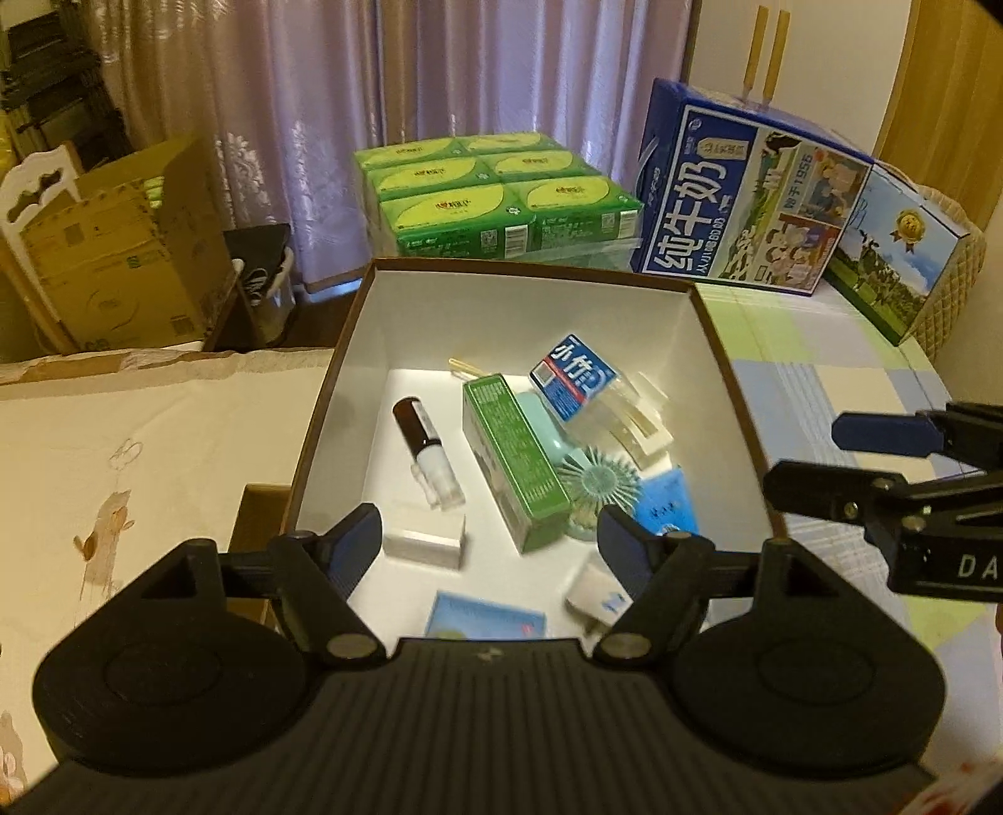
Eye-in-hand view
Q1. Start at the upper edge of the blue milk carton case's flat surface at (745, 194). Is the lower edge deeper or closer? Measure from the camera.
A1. deeper

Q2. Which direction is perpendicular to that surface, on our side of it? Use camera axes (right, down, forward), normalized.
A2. x=0.04, y=0.80, z=-0.60

